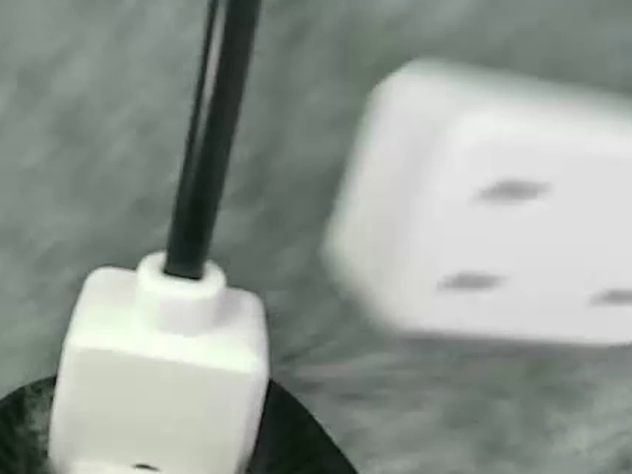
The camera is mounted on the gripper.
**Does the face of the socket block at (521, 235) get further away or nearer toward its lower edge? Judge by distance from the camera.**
further away

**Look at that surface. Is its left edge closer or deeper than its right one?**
closer

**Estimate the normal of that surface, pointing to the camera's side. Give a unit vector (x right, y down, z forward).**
x=0.28, y=0.42, z=-0.86

